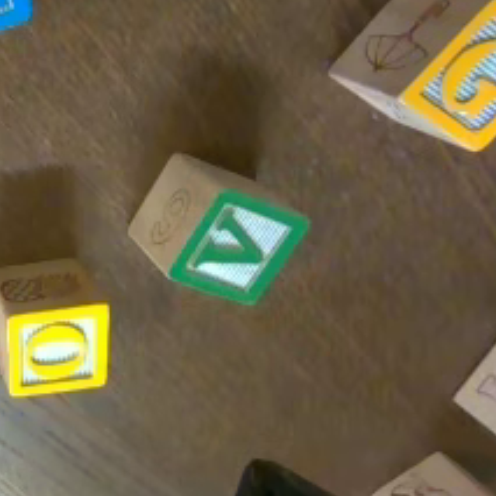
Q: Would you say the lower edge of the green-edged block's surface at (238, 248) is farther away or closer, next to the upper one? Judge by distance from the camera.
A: farther away
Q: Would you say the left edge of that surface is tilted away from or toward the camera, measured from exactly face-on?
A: toward
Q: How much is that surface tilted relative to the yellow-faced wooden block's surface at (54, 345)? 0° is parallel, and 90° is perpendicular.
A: 1°
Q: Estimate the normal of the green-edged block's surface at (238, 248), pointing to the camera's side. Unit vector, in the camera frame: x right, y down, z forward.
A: [0.46, 0.43, -0.78]
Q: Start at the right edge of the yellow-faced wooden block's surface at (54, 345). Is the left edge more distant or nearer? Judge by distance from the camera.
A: nearer
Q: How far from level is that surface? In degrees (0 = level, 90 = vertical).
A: 1°
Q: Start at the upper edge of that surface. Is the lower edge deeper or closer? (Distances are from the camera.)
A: deeper
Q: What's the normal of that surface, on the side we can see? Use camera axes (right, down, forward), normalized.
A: [0.46, 0.44, -0.77]
